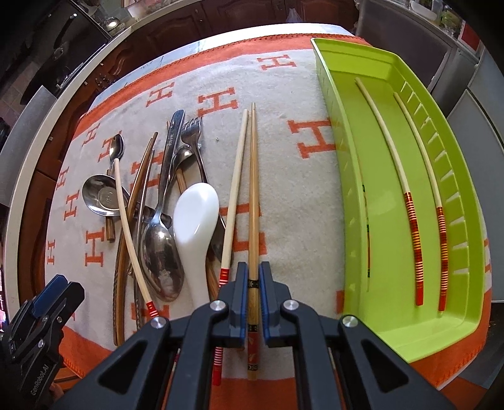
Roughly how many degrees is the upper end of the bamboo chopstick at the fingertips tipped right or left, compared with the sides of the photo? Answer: 0 deg.
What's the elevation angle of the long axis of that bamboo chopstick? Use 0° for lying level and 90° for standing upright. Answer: 4 deg.
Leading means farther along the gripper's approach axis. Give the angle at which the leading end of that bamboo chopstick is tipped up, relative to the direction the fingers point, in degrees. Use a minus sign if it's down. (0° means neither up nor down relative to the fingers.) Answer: 55
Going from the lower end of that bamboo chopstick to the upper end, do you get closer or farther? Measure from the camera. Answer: Farther.
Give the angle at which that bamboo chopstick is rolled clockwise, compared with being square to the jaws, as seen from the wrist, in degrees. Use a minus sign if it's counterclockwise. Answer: 0
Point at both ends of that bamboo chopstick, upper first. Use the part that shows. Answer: (254, 103) and (253, 378)
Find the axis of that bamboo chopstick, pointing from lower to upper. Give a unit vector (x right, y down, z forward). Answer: [0.01, -0.92, 0.40]
